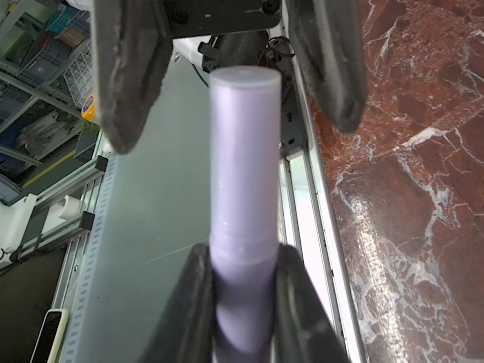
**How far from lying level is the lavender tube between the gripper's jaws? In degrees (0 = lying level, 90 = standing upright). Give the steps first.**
Ends: lower <244, 362>; upper <245, 66>
Axis, upper to lower (right, down, forward): [0.00, 0.91, 0.41]
Up: [-0.63, -0.32, -0.71]
Result: 35°

